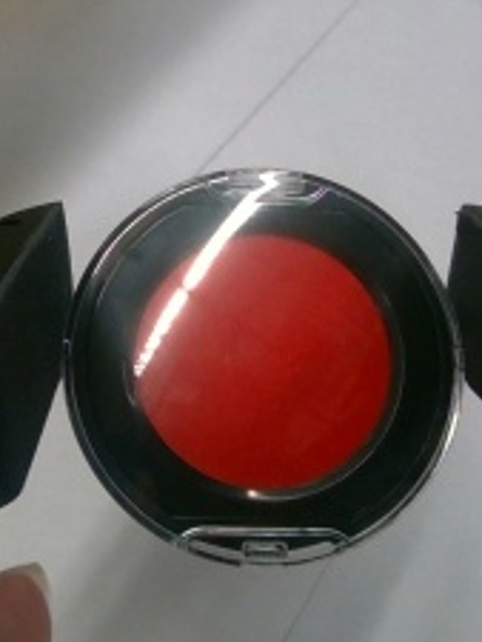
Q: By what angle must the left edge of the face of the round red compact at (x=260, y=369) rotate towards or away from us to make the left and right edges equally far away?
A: turn it 4° away from us
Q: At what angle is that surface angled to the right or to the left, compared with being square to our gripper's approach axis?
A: 0°
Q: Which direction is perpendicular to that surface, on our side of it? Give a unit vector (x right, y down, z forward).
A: (0.04, -0.21, -0.98)
